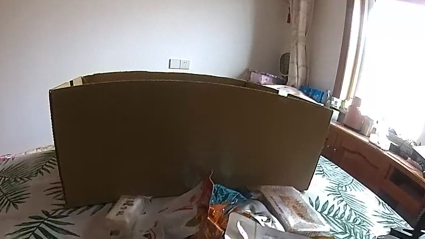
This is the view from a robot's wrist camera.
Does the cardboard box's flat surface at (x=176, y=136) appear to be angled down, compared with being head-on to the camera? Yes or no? Yes
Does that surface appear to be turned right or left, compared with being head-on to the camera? Right
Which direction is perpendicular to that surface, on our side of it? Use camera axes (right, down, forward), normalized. (0.36, 0.28, -0.89)
